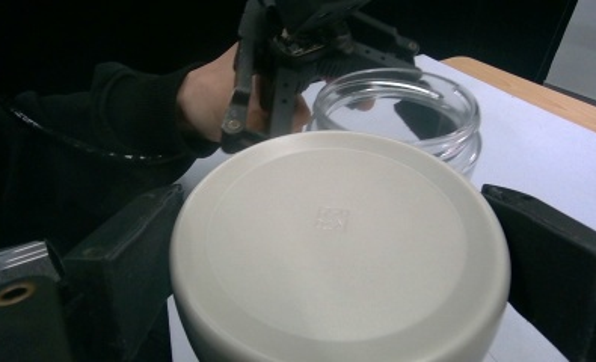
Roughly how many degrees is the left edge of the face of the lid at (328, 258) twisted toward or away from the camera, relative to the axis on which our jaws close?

2° away from the camera

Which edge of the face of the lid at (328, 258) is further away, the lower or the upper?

The upper edge

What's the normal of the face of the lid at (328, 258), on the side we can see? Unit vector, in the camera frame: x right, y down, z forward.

x=-0.03, y=-0.71, z=-0.70

